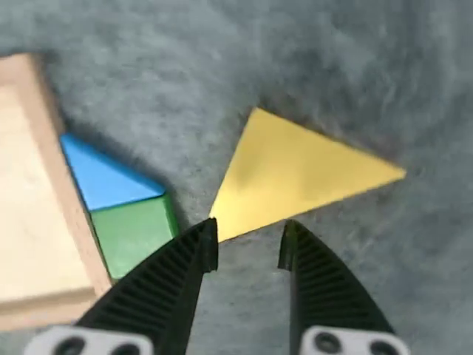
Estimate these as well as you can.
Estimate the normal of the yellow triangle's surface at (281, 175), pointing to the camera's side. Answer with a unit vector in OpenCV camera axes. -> (-0.06, 0.30, -0.95)
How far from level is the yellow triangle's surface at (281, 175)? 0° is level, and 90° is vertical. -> 1 degree
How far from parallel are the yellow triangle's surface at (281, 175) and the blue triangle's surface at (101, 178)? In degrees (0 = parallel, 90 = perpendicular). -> 1 degree
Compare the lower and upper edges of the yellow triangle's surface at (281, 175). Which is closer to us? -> Upper
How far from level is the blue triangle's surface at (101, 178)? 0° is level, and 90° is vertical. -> 2 degrees
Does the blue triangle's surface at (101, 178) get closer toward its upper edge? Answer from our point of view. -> Yes
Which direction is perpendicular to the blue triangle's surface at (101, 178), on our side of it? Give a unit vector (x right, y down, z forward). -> (-0.04, 0.30, -0.95)
